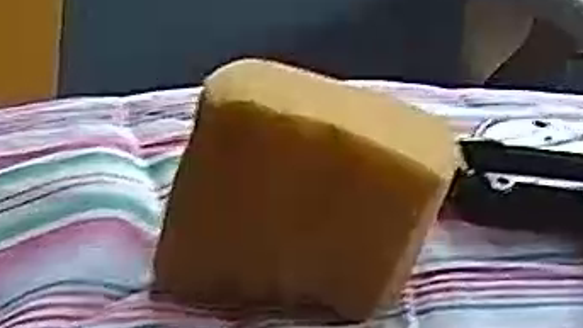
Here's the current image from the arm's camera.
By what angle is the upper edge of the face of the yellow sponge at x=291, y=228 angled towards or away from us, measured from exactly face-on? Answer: towards us by 23°
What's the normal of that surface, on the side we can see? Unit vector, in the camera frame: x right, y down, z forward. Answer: (-0.14, 0.32, -0.94)
